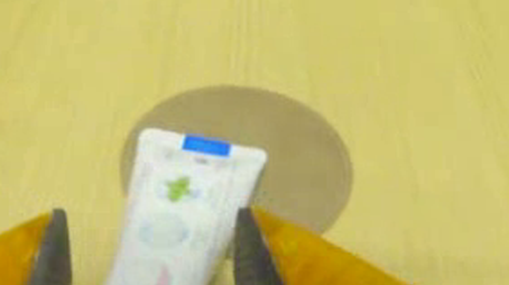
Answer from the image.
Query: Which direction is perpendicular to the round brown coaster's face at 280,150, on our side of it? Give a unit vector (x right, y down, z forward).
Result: (0.12, -0.60, -0.79)
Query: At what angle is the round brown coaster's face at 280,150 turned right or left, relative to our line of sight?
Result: 11 degrees right
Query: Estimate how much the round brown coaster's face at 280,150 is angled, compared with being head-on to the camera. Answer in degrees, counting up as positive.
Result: 37
